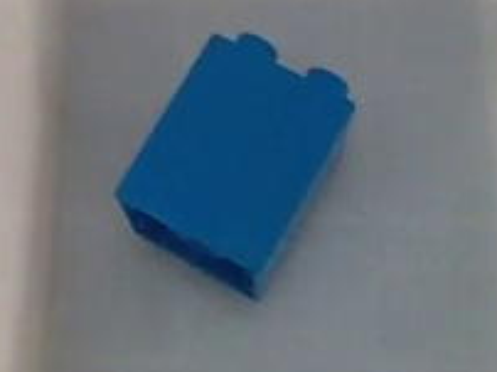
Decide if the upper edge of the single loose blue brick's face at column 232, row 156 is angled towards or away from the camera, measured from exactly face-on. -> away from the camera
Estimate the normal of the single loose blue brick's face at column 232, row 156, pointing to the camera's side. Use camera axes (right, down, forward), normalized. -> (0.03, -0.26, -0.97)
